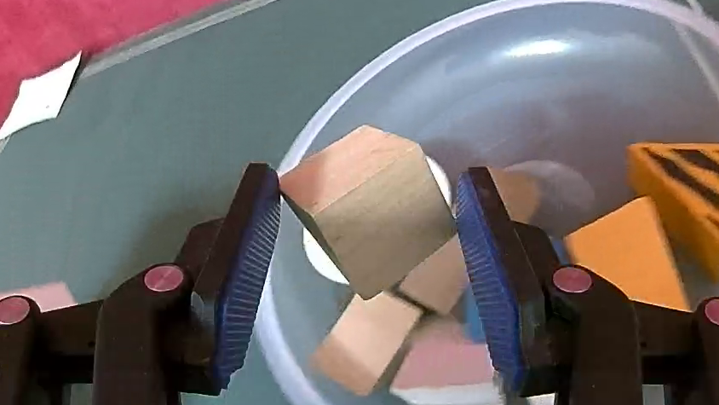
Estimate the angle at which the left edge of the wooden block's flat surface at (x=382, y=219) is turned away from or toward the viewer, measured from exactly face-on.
25° toward

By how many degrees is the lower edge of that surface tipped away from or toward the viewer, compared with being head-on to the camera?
22° away

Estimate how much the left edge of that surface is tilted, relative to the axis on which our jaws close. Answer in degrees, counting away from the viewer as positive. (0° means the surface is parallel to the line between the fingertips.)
-21

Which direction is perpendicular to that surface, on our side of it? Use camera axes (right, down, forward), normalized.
[0.35, 0.31, -0.88]

